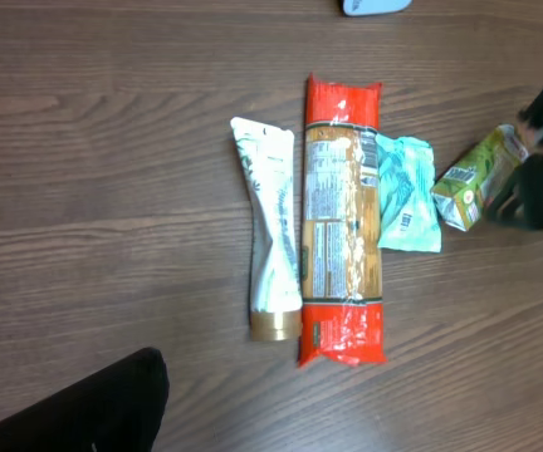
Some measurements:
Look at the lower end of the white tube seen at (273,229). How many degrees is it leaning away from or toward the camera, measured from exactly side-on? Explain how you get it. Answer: Ends: lower (279,340); upper (268,118)
Axis, upper to lower (right, down, forward): [0.05, 0.99, -0.16]
Result: 10° toward
